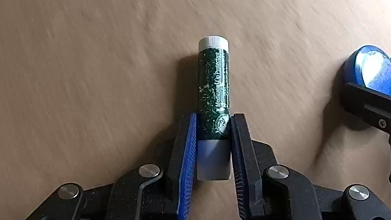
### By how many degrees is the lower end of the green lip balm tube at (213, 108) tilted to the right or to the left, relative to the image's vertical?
right by 1 degree

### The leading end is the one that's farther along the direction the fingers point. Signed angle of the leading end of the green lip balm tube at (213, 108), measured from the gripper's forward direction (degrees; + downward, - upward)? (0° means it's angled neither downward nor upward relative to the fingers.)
-42

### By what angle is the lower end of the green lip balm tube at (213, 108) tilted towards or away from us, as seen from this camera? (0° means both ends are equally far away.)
towards by 22 degrees

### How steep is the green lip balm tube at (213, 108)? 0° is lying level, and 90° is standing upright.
8 degrees

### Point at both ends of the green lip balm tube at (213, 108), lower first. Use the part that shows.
(214, 180) and (211, 35)

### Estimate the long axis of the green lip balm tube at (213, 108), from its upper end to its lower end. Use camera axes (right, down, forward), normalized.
[-0.01, 0.94, -0.35]

